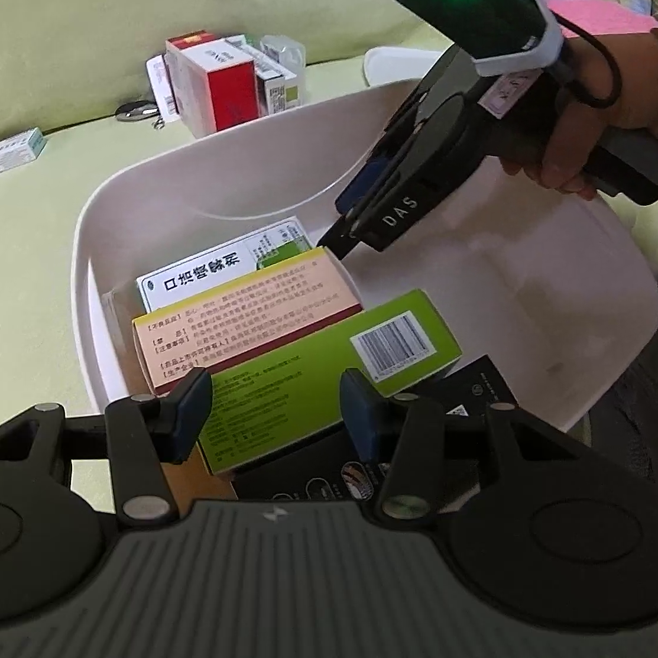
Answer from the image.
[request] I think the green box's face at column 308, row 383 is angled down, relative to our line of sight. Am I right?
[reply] no
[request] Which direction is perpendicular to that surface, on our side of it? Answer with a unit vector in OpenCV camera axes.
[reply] x=0.05, y=-0.48, z=-0.87
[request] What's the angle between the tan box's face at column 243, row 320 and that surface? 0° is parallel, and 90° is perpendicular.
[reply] 2°
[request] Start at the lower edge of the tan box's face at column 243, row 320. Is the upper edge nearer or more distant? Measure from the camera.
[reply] more distant
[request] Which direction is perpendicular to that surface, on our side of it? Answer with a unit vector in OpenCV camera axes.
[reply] x=0.04, y=-0.50, z=-0.86
